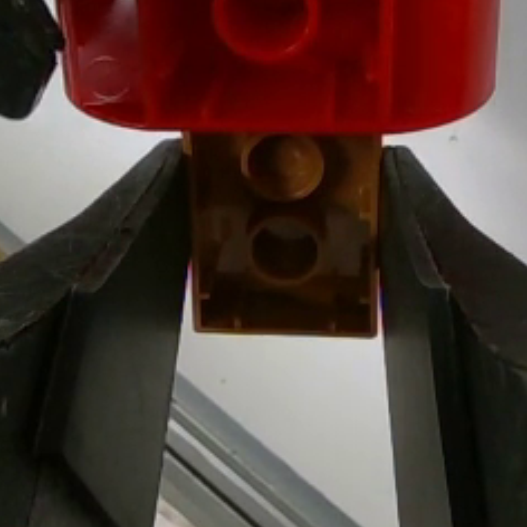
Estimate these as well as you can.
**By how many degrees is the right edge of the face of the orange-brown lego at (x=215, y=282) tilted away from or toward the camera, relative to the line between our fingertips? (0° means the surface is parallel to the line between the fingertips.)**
1 degree toward.

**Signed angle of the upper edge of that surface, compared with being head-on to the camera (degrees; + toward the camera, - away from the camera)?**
34

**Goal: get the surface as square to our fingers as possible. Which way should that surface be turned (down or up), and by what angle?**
Turn it 31 degrees down.

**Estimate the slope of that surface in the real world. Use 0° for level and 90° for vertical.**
25 degrees.

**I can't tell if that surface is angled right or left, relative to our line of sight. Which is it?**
Left.

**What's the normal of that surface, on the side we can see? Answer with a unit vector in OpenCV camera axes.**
(-0.08, 0.53, -0.84)

